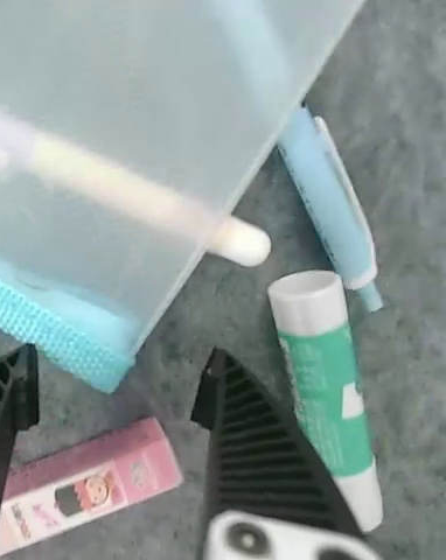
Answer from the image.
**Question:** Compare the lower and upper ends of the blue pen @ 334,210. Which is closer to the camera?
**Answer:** Upper.

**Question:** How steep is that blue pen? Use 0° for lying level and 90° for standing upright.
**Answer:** 0 degrees.

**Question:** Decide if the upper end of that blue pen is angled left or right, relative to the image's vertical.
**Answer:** Left.

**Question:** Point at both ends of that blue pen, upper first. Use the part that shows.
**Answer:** 294,111 and 374,310

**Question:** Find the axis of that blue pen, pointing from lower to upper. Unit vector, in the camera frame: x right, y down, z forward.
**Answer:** x=-0.39, y=-0.85, z=-0.35

